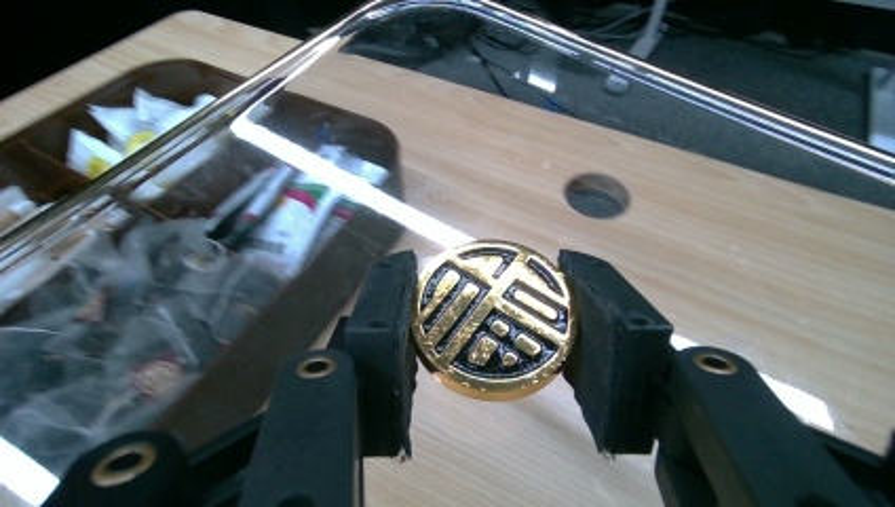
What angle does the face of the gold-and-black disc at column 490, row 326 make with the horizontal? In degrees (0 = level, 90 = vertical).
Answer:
8 degrees
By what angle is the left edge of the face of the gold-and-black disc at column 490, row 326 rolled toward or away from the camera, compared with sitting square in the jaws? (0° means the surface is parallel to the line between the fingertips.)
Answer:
4 degrees away
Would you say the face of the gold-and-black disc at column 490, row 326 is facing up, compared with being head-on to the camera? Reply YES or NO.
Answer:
YES
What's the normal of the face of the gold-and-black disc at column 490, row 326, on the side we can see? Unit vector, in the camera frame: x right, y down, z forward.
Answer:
(-0.06, -0.51, -0.86)
